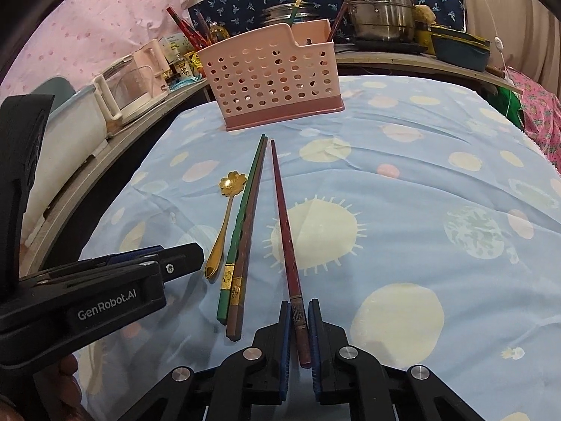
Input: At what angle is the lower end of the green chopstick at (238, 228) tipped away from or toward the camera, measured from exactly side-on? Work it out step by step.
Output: Ends: lower (220, 324); upper (264, 134)
Axis, upper to lower (right, down, forward): x=-0.06, y=0.68, z=-0.73
Result: 51 deg toward the camera
